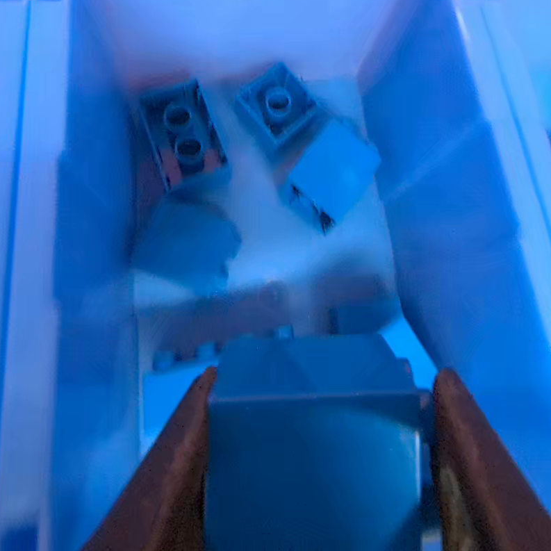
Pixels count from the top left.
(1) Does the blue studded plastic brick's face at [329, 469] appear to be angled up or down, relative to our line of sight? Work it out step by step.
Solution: Normal (right, down, forward): [0.00, 0.18, -0.98]
Result: down
